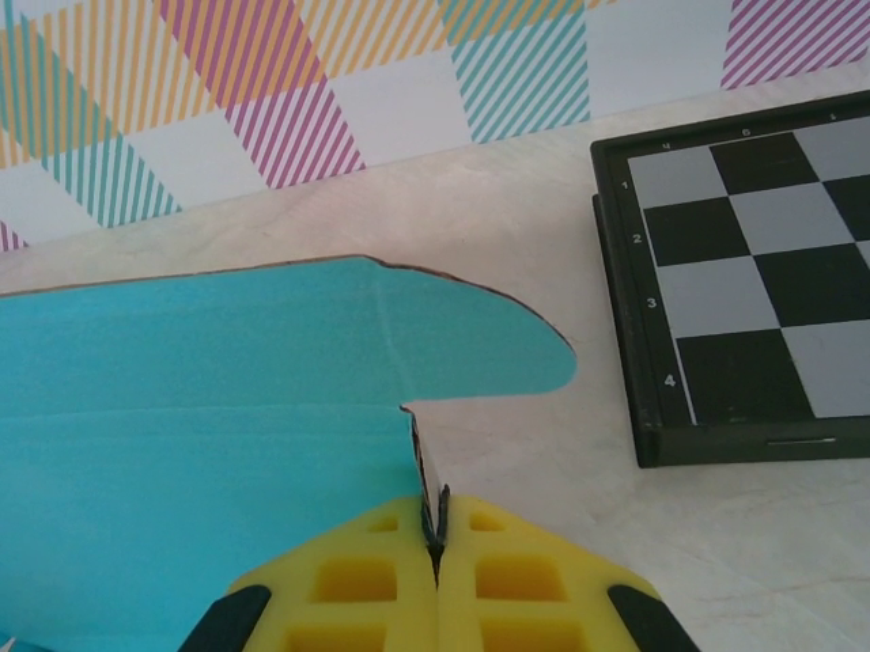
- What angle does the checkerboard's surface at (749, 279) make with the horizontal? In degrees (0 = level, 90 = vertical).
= 1 degree
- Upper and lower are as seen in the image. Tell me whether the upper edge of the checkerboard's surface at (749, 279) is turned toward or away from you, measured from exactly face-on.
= Away
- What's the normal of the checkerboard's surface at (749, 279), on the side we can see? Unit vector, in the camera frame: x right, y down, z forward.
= x=-0.26, y=-0.57, z=-0.78
